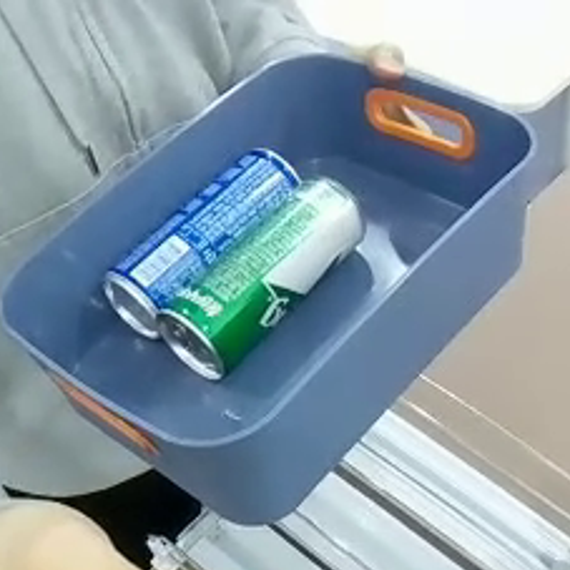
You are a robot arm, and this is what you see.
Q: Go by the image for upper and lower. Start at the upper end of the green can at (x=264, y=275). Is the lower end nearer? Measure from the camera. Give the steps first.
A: Ends: lower (x=182, y=360); upper (x=348, y=192)
Axis, upper to lower (right, down, forward): [-0.62, 0.65, -0.43]
Result: Yes.
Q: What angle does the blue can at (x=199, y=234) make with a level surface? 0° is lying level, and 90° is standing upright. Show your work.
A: Ends: right (x=286, y=160); left (x=115, y=311)
Axis, left to right (right, down, forward): [0.64, -0.62, 0.44]
Up: [-0.13, -0.66, -0.74]
Result: 0°.
